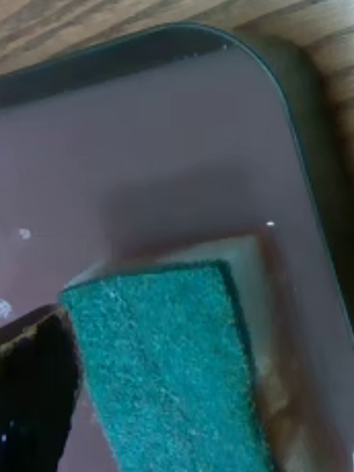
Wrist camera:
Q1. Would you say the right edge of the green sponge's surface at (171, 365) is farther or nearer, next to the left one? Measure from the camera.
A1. nearer

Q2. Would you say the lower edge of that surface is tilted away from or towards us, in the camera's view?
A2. away

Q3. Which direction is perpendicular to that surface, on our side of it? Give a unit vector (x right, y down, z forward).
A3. (-0.51, 0.37, -0.78)

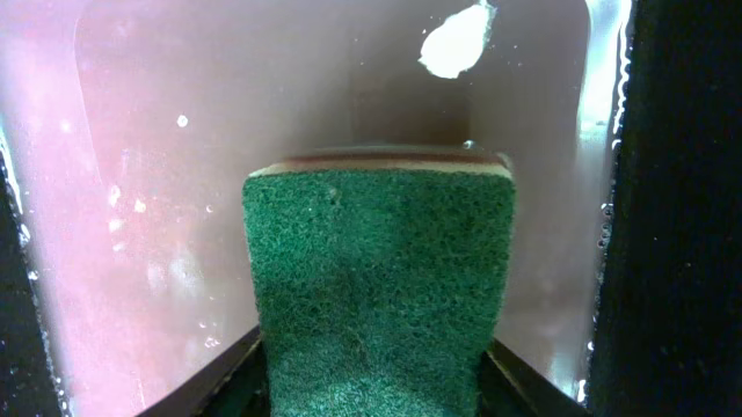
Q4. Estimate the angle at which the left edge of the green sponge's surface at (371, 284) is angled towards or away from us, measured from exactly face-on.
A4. away by 6°

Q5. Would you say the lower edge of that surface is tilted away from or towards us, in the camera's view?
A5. away

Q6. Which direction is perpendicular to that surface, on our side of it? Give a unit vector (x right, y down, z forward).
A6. (-0.10, 0.24, -0.97)

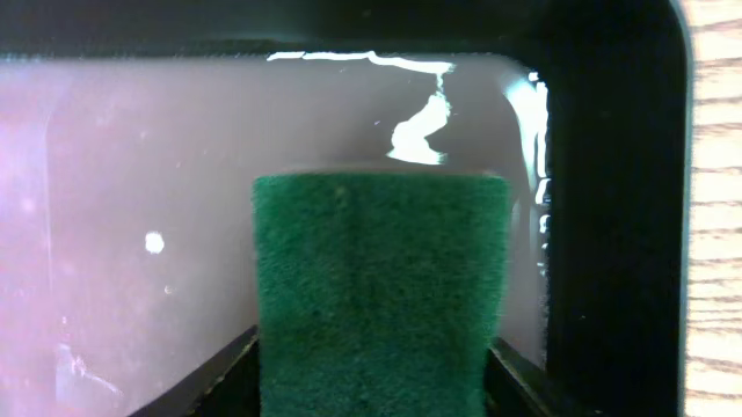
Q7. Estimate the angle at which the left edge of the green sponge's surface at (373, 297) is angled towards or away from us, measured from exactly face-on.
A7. 0°

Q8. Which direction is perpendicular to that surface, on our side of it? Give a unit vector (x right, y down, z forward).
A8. (-0.02, 0.05, -1.00)

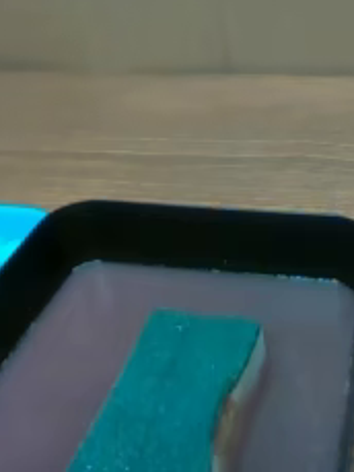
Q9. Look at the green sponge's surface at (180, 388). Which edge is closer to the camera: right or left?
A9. right

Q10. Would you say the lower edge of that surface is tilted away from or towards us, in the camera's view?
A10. towards

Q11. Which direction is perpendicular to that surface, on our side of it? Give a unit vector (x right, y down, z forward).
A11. (-0.10, -0.81, -0.58)

